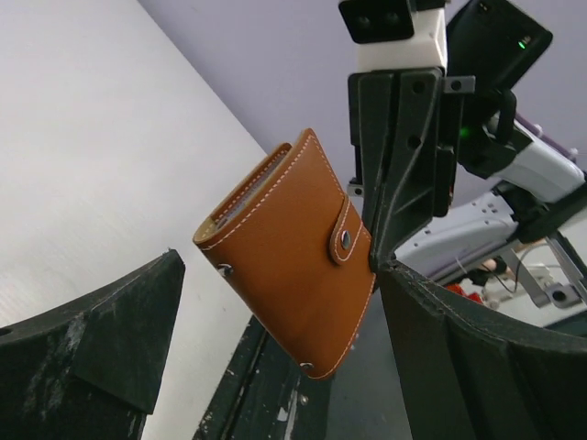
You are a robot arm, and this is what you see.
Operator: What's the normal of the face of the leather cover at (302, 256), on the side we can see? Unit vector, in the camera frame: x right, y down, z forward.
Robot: x=0.69, y=0.05, z=-0.73
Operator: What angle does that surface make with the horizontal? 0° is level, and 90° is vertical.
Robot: 39 degrees
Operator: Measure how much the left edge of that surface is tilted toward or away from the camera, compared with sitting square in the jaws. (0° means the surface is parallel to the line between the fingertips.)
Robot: 44 degrees toward
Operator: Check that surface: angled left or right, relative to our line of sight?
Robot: Right
